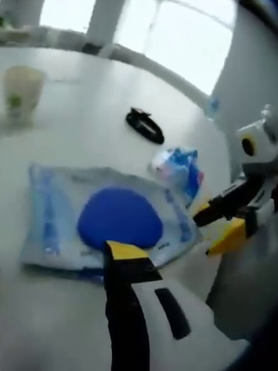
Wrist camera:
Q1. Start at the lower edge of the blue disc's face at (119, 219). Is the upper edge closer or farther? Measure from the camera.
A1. Farther.

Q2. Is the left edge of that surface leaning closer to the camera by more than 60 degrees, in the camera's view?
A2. No.

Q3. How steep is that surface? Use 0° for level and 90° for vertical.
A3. 3 degrees.

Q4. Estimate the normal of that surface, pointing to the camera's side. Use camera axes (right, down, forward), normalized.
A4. [0.58, -0.58, -0.58]

